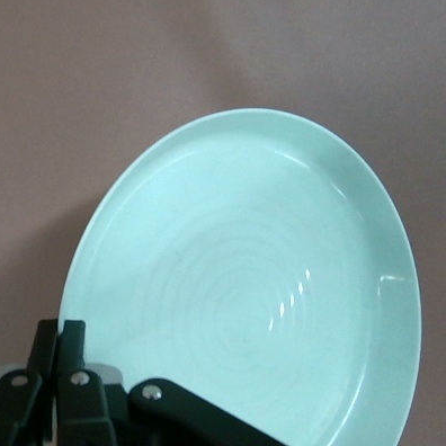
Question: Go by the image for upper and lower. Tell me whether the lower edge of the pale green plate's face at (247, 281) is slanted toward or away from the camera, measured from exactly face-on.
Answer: Away

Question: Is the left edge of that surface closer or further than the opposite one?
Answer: Closer

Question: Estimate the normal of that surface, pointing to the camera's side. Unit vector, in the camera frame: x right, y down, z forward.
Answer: (0.57, 0.07, -0.82)

